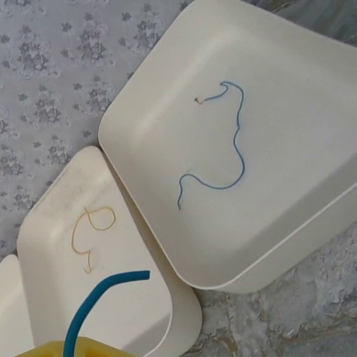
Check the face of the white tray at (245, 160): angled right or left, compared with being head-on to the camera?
left
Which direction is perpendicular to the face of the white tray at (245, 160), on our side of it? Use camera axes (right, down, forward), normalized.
[-0.57, -0.36, -0.74]
